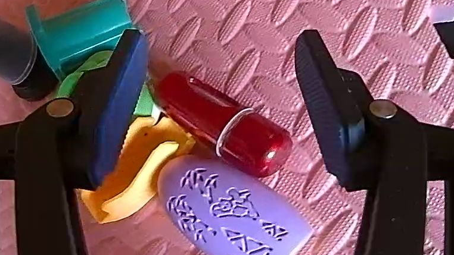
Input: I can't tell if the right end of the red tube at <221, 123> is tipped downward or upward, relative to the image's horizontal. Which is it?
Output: downward
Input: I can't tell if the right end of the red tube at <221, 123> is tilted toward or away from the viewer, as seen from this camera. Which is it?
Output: toward the viewer
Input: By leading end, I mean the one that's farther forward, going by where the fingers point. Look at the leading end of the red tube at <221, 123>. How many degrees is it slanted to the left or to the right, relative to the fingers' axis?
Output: to the left by 46 deg
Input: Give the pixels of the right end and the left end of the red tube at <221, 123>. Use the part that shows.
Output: <282, 165> and <161, 78>
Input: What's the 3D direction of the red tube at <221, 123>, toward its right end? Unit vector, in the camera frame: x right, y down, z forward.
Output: (0.72, 0.55, -0.42)
